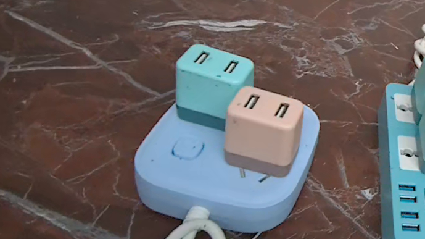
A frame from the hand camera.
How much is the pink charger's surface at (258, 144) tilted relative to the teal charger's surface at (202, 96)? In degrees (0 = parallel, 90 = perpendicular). 2°
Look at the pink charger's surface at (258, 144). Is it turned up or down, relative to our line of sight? down
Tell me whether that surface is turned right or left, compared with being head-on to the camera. left
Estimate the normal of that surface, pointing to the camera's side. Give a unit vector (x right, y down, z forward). (-0.44, 0.63, -0.64)
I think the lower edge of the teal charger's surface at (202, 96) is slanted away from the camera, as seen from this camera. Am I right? yes
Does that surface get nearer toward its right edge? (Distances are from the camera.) yes
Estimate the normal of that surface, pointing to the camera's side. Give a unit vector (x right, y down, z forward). (-0.45, 0.61, -0.65)
